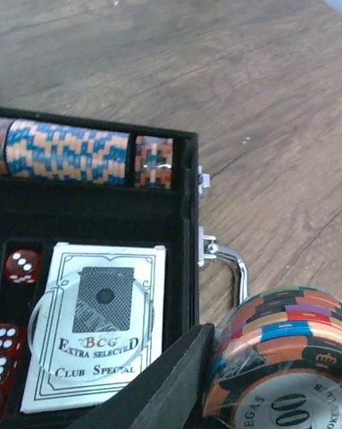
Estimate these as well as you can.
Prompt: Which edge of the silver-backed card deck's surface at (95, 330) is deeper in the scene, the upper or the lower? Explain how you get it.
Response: Normal (right, down, forward): x=0.11, y=-0.52, z=-0.85
Result: the upper edge

